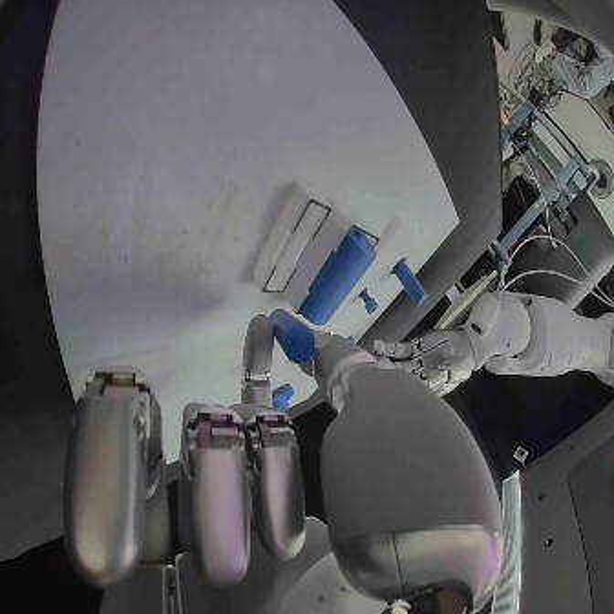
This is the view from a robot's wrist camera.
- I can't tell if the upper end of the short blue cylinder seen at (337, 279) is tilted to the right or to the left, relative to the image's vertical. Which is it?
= Right.
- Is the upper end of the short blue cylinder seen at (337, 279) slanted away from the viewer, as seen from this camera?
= Nope.
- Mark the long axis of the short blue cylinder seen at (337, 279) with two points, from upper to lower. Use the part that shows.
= (368, 236) and (307, 321)
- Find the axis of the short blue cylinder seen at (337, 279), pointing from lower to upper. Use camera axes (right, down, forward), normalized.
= x=0.57, y=-0.68, z=-0.47
